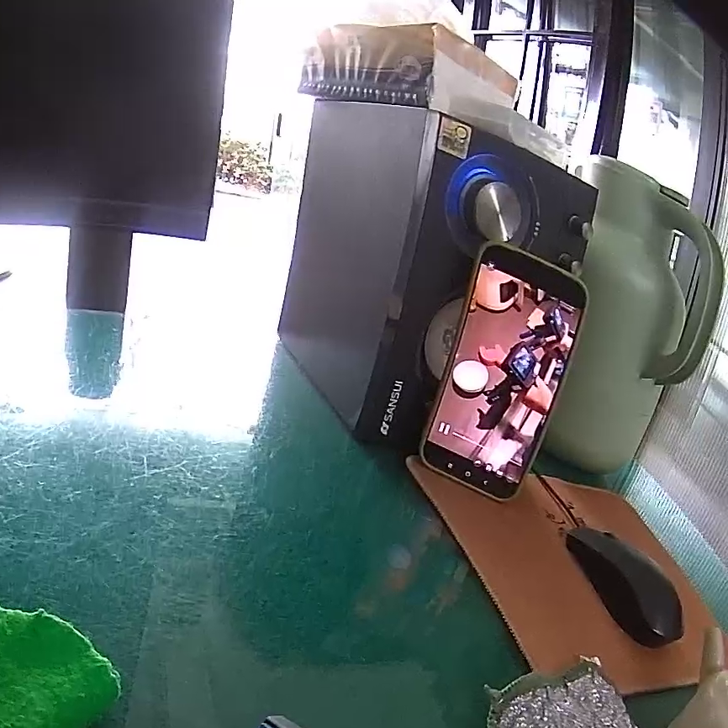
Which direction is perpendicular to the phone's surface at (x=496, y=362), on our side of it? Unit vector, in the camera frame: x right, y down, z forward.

(-0.12, 0.21, -0.97)

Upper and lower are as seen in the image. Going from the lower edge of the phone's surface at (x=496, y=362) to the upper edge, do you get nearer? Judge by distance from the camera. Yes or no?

yes

